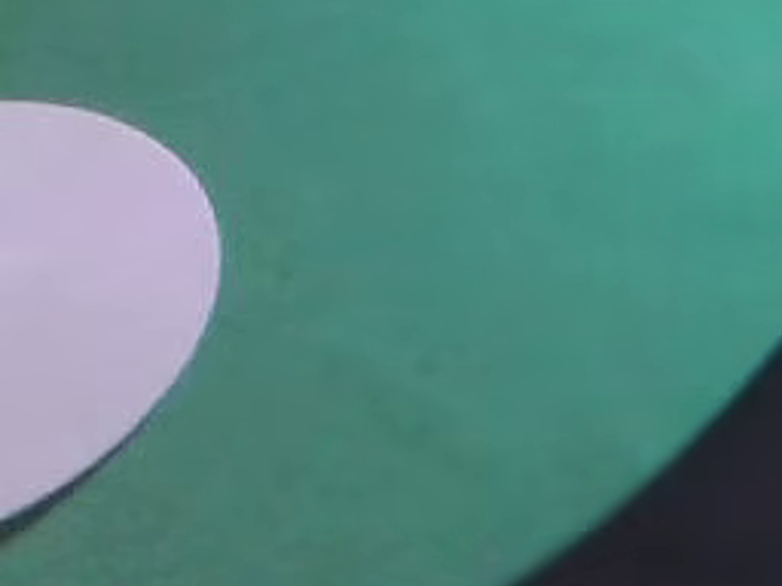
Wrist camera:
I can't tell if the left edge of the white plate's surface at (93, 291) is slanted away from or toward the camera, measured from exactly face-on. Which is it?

Away

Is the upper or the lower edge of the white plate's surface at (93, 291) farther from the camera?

Upper

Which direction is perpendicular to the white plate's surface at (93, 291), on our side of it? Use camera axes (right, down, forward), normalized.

x=-0.12, y=-0.57, z=-0.81

